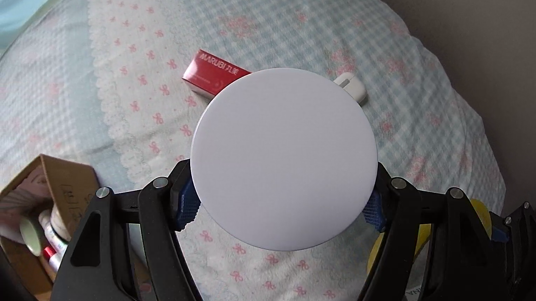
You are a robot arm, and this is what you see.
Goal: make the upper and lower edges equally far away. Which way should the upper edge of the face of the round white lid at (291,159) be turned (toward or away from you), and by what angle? Turn it 3 degrees away from me.
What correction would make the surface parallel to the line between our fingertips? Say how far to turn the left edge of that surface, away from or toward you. Turn it 3 degrees away from me.
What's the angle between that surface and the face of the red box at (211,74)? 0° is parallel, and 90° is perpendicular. 4 degrees.
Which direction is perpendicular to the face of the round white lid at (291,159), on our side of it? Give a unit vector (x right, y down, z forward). x=0.01, y=0.02, z=-1.00
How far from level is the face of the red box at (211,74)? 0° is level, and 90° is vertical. 4 degrees.
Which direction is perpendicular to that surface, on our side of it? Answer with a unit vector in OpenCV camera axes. x=0.06, y=-0.03, z=-1.00
